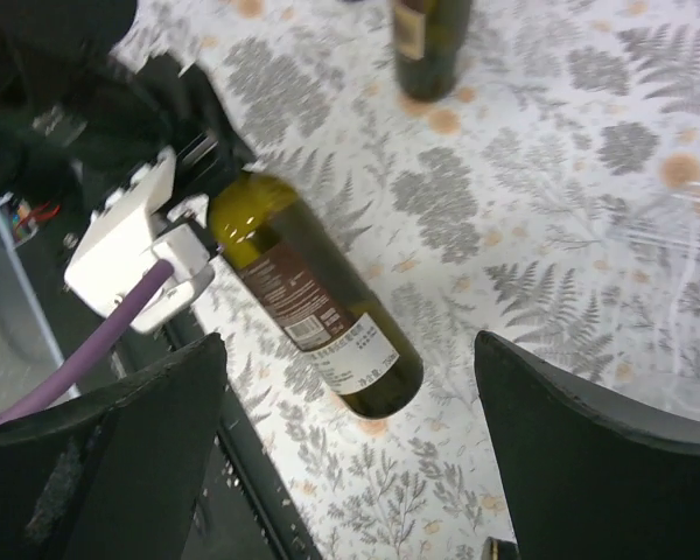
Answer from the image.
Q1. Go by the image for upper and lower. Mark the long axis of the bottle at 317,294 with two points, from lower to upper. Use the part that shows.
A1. 401,407 and 231,179

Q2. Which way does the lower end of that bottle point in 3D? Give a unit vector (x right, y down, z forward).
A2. [0.57, 0.79, 0.23]

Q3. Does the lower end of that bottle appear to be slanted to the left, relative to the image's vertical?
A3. No

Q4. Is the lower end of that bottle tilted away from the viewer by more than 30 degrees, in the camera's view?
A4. No

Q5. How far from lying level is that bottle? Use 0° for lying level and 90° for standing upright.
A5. 24 degrees

